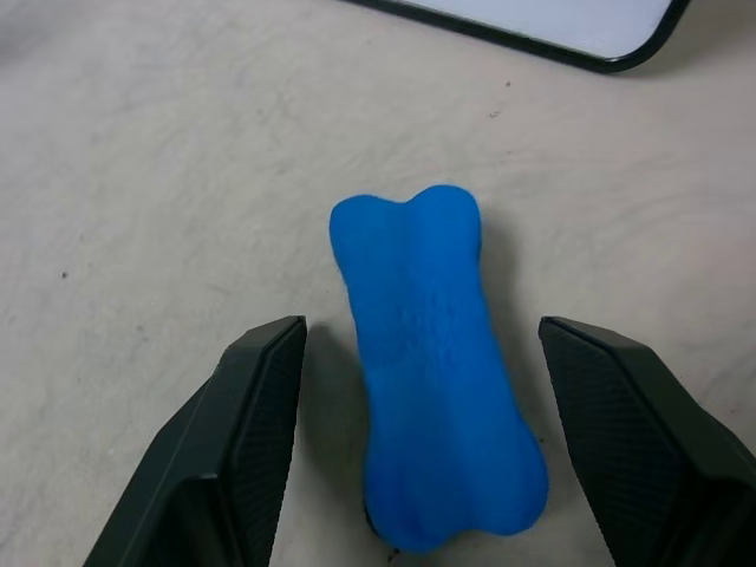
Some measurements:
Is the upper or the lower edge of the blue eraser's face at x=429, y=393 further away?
The upper edge

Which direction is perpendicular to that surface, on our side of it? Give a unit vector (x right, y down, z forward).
[-0.10, -0.45, -0.89]

